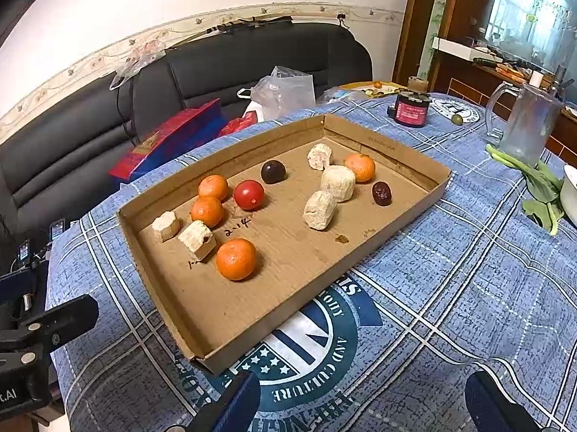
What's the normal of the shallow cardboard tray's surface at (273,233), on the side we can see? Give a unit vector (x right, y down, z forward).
(-0.06, -0.75, -0.65)

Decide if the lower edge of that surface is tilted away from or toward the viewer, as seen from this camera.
toward

